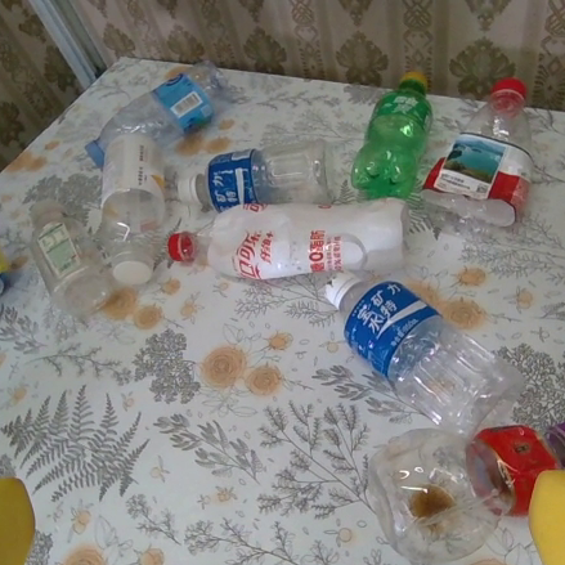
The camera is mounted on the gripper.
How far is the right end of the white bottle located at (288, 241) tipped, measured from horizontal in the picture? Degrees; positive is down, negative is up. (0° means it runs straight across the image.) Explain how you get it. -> Ends: right (409, 230); left (168, 253)
Result: -5
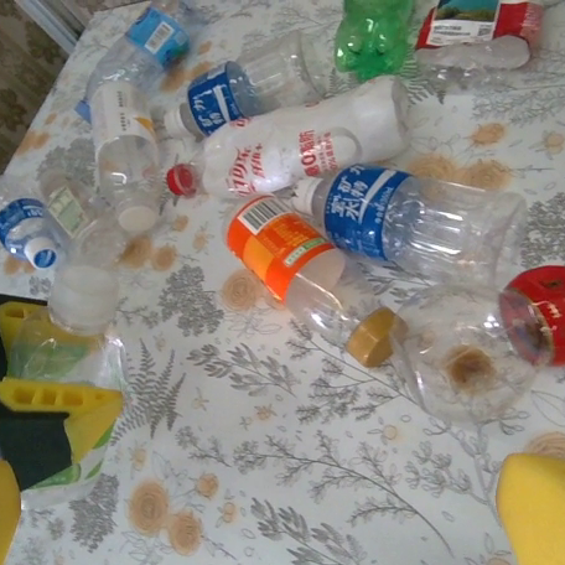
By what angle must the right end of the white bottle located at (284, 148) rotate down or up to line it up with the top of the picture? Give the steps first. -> Ends: right (409, 110); left (168, 185)
Result: turn it down by 17 degrees
